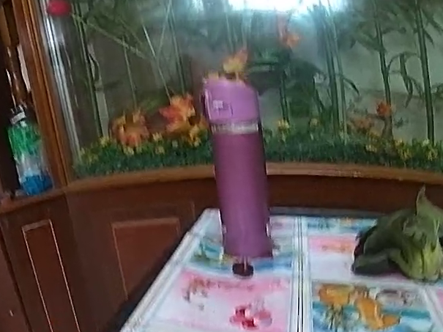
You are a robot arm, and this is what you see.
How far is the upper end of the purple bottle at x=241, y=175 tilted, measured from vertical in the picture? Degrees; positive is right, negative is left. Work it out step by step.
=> Ends: upper x=228, y=76; lower x=249, y=276
Result: -6
